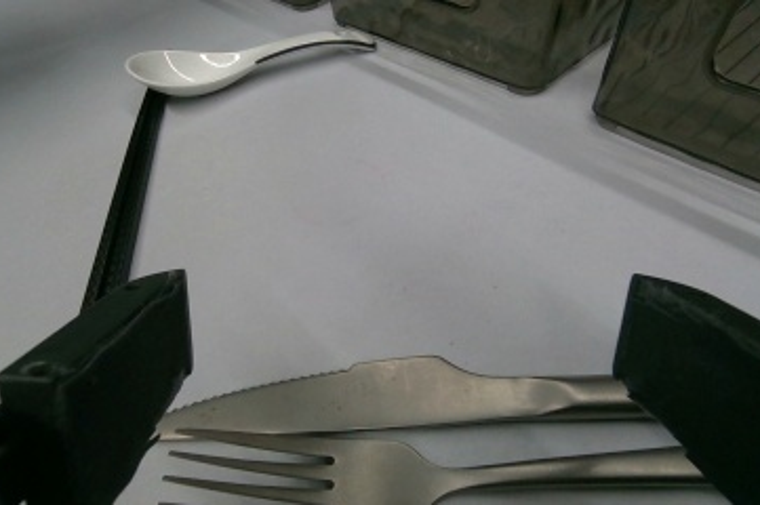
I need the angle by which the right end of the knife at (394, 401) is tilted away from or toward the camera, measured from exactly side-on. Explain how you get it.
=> Ends: right (643, 390); left (160, 409)
Axis, left to right (right, down, forward): [0.99, -0.08, -0.07]
Result: toward the camera by 4°
